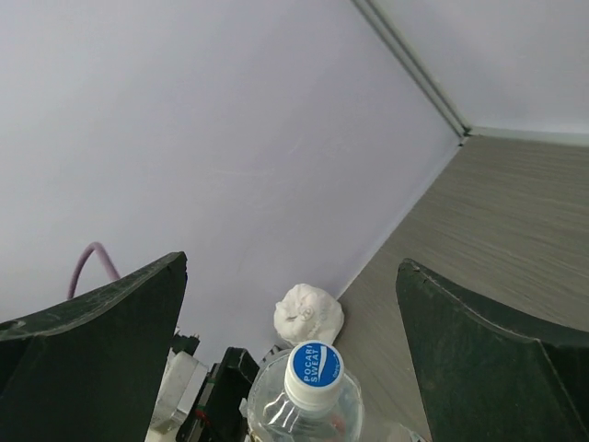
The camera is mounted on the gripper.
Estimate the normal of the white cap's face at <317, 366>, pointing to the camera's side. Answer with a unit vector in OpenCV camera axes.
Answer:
[0.06, -0.66, -0.75]
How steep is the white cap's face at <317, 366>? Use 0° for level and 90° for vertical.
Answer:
50 deg
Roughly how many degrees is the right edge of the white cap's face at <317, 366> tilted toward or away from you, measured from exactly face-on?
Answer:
away by 7 deg
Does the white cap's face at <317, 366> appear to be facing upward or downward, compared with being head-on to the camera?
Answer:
up
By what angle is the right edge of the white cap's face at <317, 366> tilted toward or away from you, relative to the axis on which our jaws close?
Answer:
away by 3 deg
